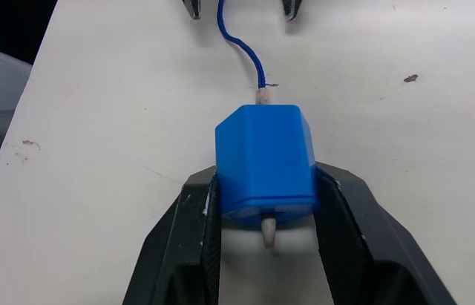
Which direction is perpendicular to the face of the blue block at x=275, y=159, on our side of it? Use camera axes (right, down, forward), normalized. (0.13, -0.42, -0.90)
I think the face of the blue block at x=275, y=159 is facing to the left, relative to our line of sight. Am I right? No.
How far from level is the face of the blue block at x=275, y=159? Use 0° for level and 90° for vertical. 6°.
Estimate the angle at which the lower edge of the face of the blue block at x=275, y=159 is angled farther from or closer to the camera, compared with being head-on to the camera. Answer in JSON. {"direction": "closer", "degrees": 24}
